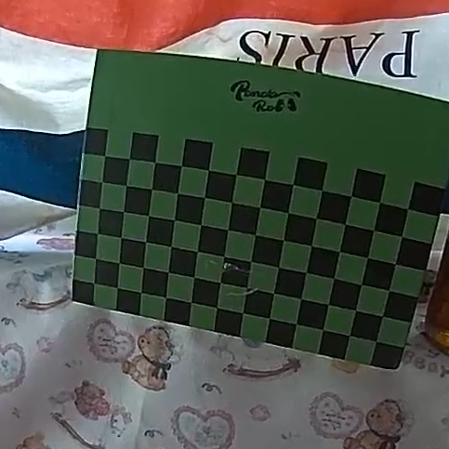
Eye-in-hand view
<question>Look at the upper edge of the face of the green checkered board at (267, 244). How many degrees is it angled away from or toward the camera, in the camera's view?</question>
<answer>Toward the camera by 13 degrees.</answer>
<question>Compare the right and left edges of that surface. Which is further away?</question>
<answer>The left edge.</answer>
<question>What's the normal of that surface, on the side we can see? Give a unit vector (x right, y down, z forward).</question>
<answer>x=-0.22, y=0.19, z=-0.96</answer>
